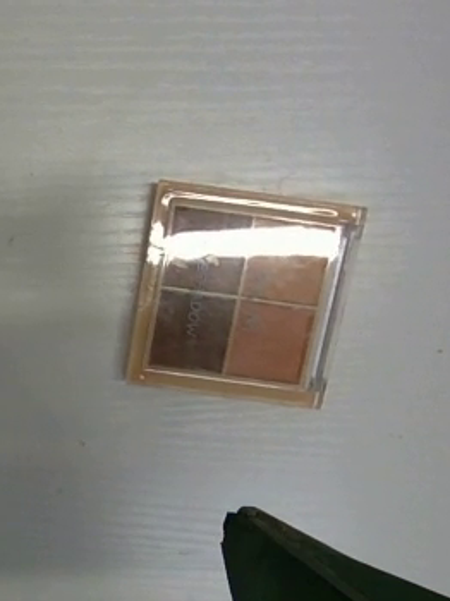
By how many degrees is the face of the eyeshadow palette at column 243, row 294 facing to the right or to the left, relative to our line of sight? Right by 14 deg
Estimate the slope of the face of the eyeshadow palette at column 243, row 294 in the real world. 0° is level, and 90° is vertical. 1 deg
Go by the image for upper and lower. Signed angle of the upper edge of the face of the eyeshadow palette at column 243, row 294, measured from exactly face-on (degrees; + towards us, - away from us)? 4
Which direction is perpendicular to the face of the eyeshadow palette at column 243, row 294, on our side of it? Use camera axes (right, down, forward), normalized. [0.21, 0.07, -0.97]
